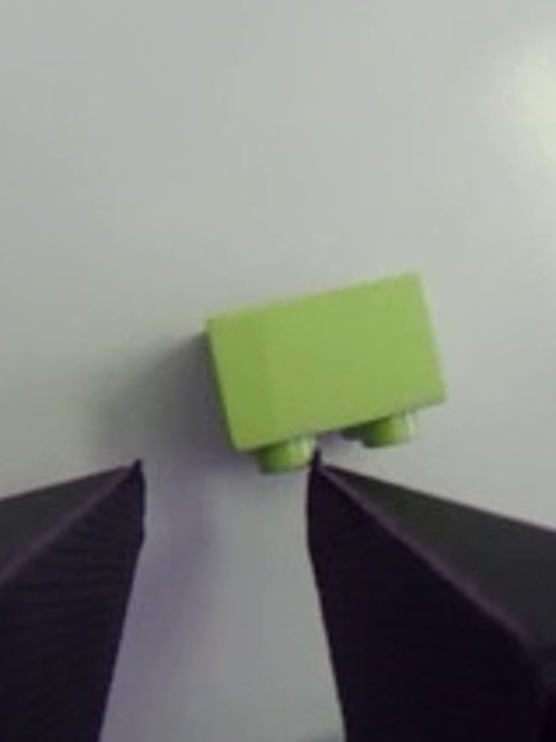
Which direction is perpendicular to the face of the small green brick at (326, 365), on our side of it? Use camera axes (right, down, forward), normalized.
[0.07, 0.02, -1.00]

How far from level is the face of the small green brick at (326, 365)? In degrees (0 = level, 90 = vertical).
3°

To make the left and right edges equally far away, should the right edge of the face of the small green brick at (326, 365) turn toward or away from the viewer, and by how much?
turn it 7° toward the viewer

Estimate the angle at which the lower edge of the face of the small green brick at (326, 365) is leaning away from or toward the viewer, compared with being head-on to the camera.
1° away

